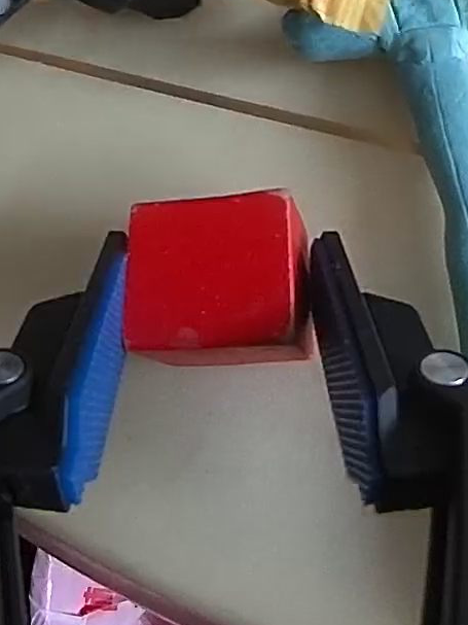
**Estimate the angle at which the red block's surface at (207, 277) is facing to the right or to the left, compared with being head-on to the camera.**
15° left

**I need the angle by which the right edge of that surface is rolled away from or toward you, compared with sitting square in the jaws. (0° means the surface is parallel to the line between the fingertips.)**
14° toward

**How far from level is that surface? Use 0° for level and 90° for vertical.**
4°

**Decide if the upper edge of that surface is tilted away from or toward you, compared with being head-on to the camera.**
Away

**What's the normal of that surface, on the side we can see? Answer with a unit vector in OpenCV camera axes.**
x=-0.22, y=-0.15, z=-0.96

